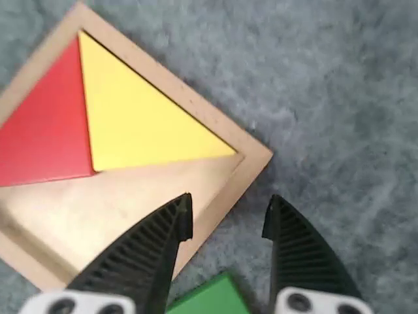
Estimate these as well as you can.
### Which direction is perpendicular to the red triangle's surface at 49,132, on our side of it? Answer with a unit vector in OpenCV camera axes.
x=-0.03, y=-0.02, z=-1.00

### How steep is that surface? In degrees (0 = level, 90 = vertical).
1 degree

